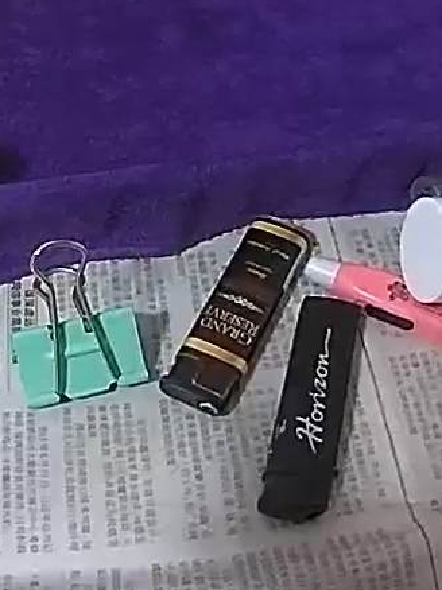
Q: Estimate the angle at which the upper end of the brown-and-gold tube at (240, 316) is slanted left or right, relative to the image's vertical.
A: 25 degrees right
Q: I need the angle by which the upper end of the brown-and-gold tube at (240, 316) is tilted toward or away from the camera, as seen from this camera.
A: 31 degrees away from the camera
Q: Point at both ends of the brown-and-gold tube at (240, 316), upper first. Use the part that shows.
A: (284, 221) and (194, 411)
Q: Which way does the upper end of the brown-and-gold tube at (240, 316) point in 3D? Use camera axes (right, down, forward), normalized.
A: [0.38, -0.77, 0.52]
